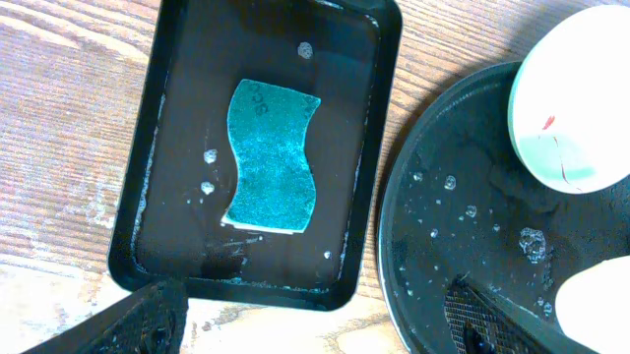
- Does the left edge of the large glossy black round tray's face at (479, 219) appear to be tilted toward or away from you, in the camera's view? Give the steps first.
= Normal (right, down, forward): x=0.22, y=0.00, z=-0.97
Result: Toward.
